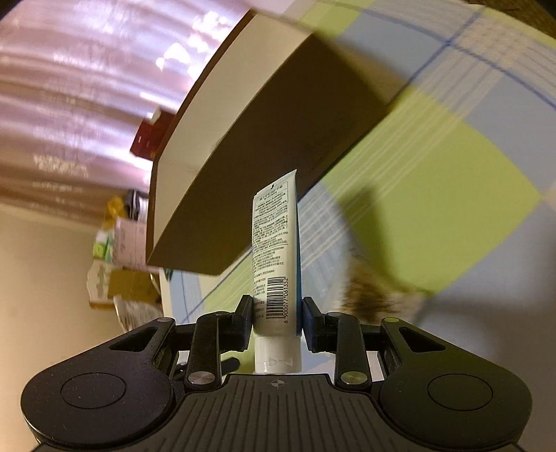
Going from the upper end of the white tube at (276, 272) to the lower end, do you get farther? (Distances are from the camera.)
no
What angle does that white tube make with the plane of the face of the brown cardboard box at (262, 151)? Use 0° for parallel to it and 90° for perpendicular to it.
70 degrees
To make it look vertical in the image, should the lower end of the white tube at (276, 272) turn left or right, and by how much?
turn it 2 degrees left
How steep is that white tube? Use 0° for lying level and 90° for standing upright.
1 degree
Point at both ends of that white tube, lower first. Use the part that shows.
(279, 373) and (273, 171)
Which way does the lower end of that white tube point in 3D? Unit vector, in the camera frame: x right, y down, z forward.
[0.03, 0.94, -0.34]
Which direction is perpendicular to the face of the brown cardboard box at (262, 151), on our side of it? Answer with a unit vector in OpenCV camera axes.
[0.26, 0.79, -0.56]
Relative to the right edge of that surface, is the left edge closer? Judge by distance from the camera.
yes
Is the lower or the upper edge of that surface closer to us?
the upper edge
